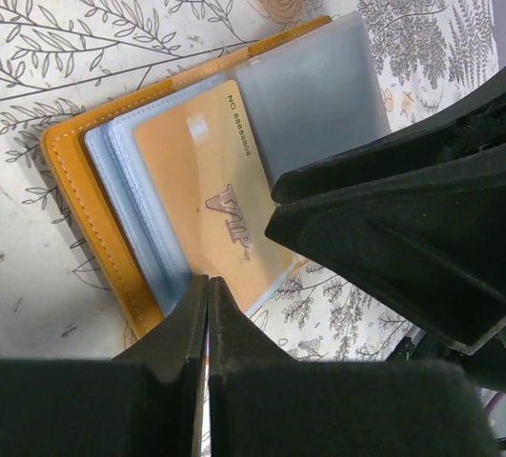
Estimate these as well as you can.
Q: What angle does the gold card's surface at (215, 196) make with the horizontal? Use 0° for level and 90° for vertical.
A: 3 degrees
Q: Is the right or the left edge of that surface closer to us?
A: Left
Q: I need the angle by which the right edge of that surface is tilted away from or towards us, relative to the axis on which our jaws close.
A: Away by 43 degrees
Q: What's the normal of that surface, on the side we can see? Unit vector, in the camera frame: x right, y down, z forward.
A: [0.75, 0.04, -0.66]
